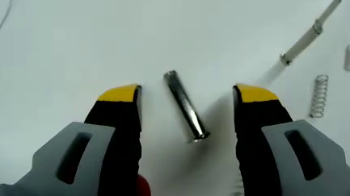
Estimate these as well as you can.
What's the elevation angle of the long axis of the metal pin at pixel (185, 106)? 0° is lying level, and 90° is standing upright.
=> 1°
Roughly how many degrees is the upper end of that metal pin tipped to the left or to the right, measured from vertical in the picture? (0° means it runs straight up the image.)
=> left by 28°
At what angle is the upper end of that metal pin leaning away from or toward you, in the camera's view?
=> away by 7°
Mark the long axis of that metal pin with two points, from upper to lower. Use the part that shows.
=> (168, 72) and (203, 138)
